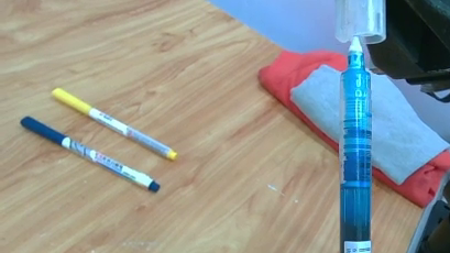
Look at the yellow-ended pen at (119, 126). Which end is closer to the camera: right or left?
right
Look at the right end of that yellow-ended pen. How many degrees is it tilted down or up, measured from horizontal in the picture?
down by 28°
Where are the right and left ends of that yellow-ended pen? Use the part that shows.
(176, 157) and (52, 91)
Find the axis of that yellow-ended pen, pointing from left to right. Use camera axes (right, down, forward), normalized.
[0.85, 0.46, -0.26]
